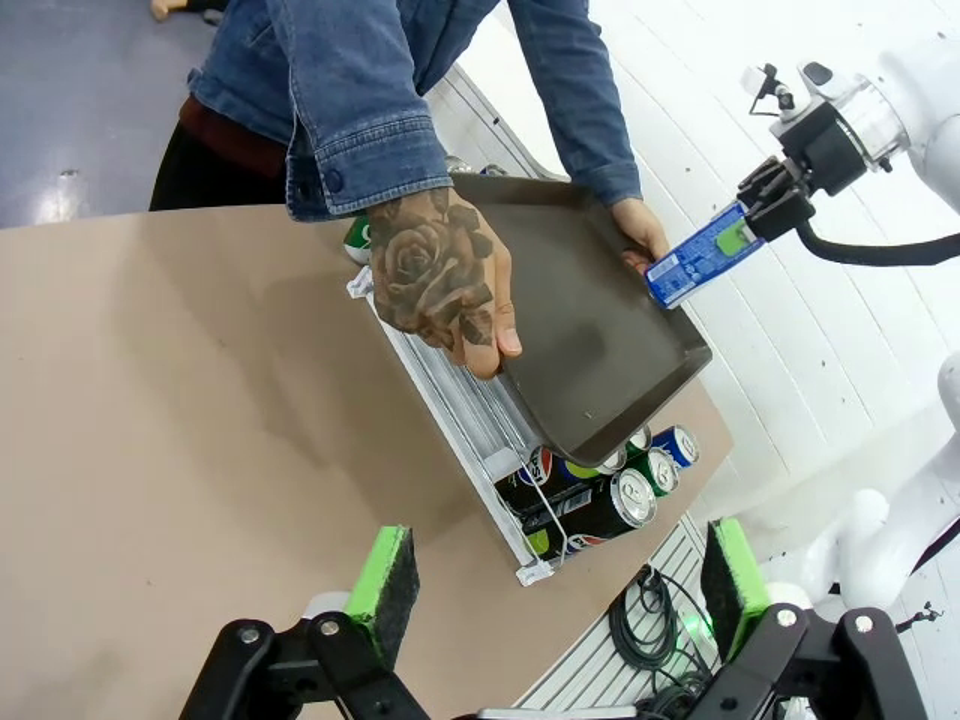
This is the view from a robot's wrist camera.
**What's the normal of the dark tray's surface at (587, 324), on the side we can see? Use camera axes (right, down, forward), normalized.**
(0.61, -0.48, -0.63)

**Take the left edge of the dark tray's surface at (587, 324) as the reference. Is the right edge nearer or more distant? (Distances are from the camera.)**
more distant

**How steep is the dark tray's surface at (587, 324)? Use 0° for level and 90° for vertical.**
1 deg

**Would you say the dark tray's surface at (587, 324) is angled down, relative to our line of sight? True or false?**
false

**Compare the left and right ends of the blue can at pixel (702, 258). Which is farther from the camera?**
left

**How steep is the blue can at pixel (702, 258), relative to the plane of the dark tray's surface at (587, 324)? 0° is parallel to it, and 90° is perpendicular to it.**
89 deg

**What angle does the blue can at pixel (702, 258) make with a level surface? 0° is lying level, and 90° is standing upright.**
89 deg

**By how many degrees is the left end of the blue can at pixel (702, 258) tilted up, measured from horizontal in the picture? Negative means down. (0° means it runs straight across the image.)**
-35

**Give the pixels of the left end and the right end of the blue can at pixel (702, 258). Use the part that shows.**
(650, 294) and (753, 221)

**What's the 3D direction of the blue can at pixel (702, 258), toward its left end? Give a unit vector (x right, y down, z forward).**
(-0.60, 0.47, 0.64)

